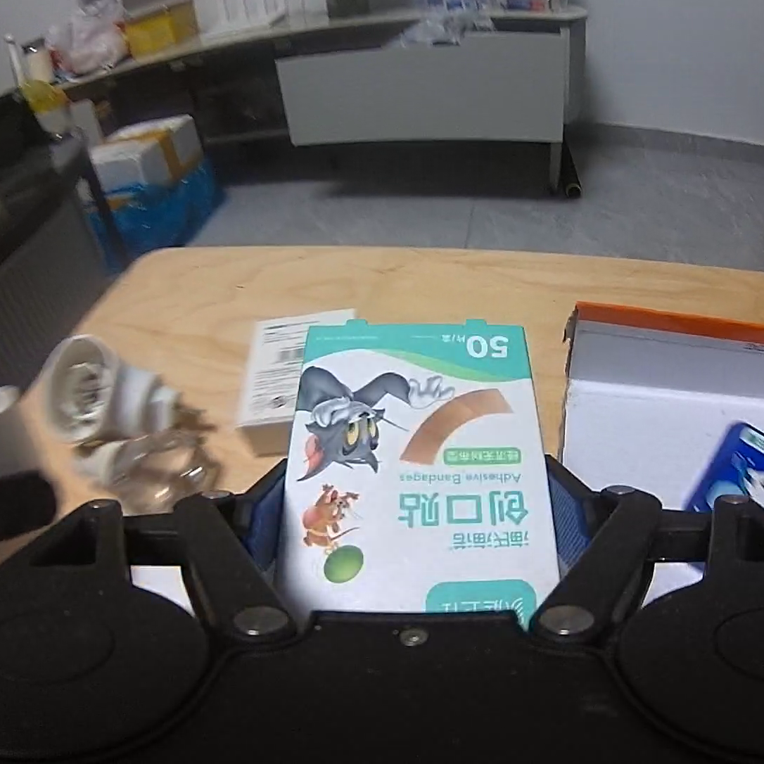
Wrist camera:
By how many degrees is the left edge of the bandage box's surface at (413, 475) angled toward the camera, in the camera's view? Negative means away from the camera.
-1
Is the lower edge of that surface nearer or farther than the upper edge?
Nearer.
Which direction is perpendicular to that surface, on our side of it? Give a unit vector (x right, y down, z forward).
x=-0.06, y=-0.59, z=-0.81
